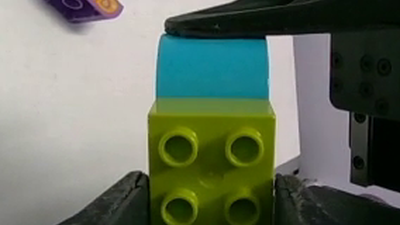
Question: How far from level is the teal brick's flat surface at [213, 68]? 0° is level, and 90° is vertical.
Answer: 63 degrees.

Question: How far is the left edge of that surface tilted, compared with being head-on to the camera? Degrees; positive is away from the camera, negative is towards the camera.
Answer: -1

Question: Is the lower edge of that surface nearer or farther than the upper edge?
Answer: Nearer.

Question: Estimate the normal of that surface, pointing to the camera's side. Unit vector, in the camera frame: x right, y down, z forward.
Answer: x=-0.01, y=-0.31, z=-0.95

